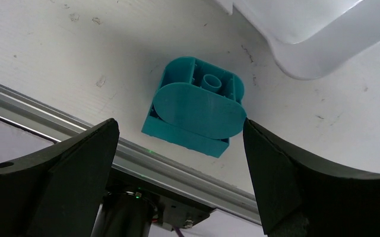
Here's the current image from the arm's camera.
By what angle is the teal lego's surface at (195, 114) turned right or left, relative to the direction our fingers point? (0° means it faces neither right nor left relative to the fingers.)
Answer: left by 7°
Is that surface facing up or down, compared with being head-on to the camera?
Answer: down
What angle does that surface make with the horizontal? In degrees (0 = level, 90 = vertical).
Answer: 3°
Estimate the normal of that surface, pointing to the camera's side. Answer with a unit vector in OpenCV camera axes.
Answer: (-0.12, 0.68, -0.72)
